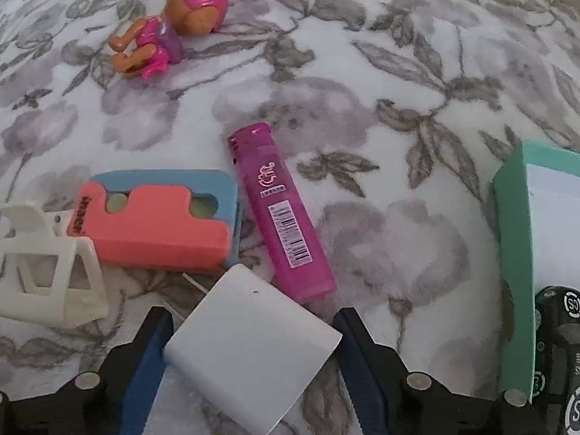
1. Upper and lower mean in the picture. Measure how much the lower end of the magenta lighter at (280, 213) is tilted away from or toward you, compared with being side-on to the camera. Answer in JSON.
{"direction": "toward", "degrees": 25}
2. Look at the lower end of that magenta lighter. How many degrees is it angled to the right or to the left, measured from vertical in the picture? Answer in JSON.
{"direction": "right", "degrees": 22}
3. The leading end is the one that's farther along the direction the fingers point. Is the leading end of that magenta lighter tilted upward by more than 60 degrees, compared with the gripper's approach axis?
no
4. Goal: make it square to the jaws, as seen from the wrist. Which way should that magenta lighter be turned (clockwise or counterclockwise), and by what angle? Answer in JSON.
{"turn": "CW", "degrees": 23}
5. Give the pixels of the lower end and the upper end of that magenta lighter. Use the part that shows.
(314, 299) and (244, 127)
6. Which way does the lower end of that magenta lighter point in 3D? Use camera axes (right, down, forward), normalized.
[0.36, 0.86, -0.38]
